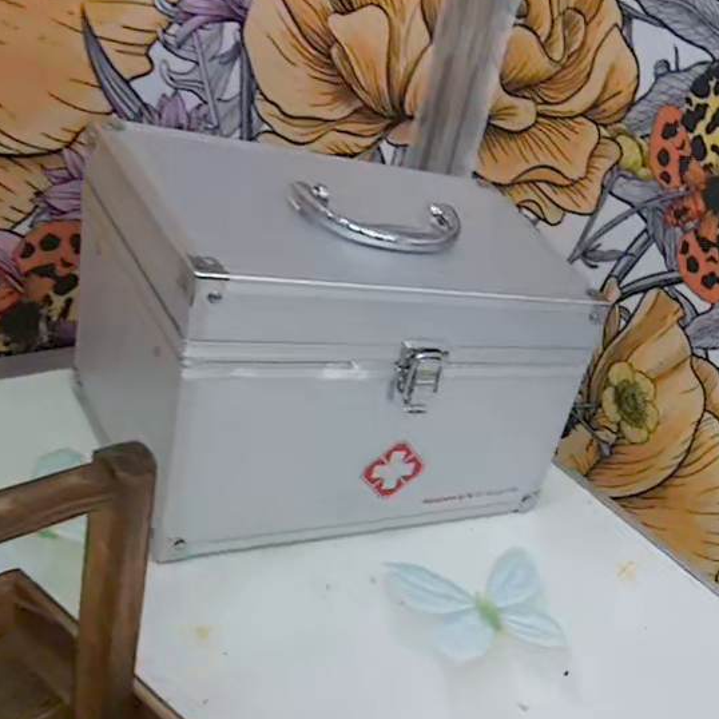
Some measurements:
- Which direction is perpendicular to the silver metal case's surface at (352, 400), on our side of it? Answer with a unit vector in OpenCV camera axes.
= [0.39, 0.53, -0.76]
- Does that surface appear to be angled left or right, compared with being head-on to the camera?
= right
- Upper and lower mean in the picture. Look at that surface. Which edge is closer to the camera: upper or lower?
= the upper edge
